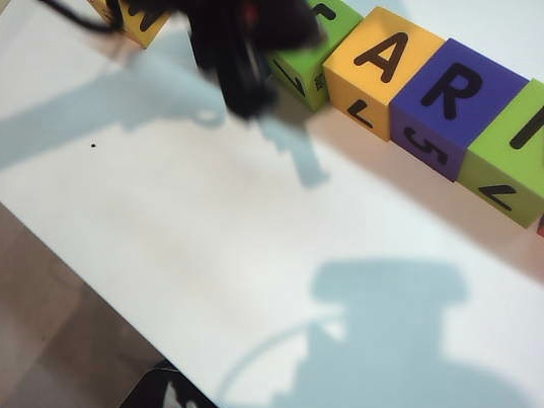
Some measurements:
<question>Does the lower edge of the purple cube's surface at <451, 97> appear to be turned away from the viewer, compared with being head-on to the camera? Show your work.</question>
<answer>Normal (right, down, forward): [-0.25, -0.29, -0.92]
Result: No</answer>
